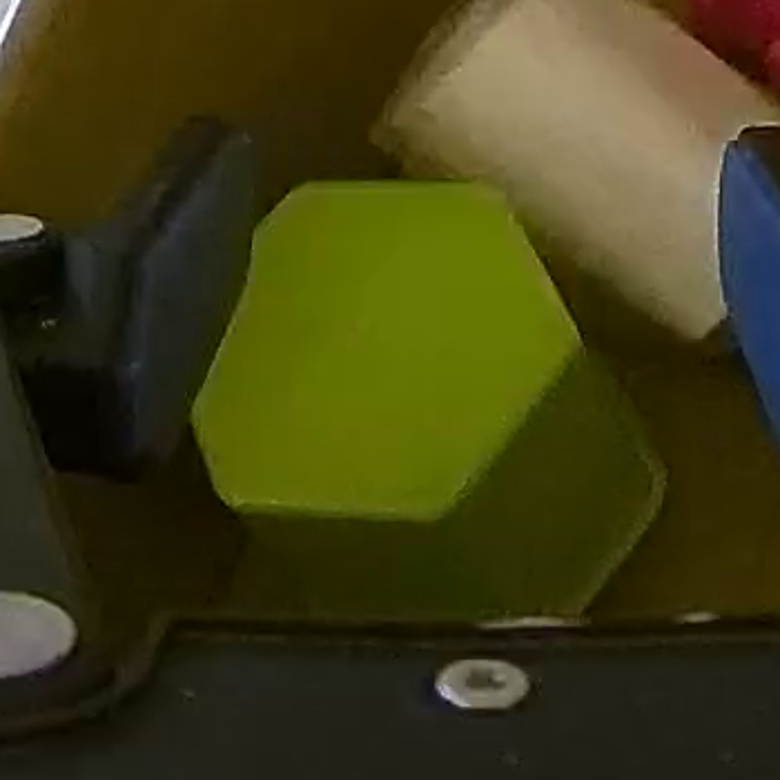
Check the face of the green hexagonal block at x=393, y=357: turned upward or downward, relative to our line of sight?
Up

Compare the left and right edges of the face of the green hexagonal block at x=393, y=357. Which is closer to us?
Right

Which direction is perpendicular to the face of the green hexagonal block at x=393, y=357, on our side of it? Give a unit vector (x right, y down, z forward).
x=-0.29, y=-0.33, z=-0.90

